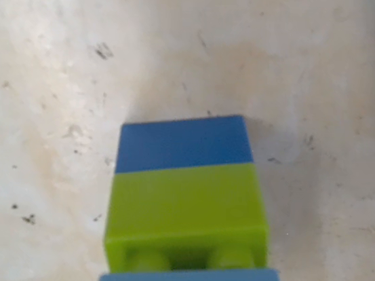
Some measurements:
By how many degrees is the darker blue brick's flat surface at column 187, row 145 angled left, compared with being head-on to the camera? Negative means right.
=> 5
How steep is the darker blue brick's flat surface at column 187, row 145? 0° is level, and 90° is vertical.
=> 88 deg
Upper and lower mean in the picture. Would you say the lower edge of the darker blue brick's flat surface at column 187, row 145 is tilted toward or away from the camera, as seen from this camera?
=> toward
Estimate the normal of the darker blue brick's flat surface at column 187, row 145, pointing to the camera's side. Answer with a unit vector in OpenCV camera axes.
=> x=-0.05, y=-0.80, z=-0.60
